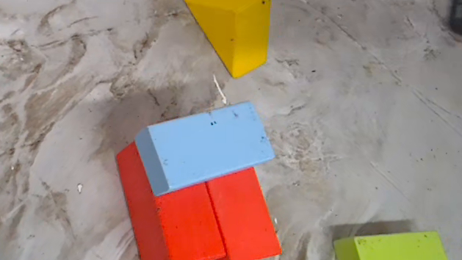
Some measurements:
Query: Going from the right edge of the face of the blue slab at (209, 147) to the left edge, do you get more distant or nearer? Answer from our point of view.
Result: nearer
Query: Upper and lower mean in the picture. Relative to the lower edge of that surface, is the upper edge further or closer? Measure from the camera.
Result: further
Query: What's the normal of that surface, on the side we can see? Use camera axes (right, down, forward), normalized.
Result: x=0.56, y=-0.33, z=-0.76
